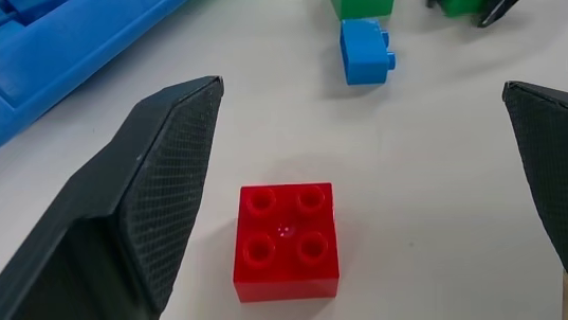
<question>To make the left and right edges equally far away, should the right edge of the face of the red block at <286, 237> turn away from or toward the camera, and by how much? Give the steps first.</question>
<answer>Normal (right, down, forward): [-0.07, -0.52, -0.85]
Result: turn it away from the camera by 4 deg</answer>
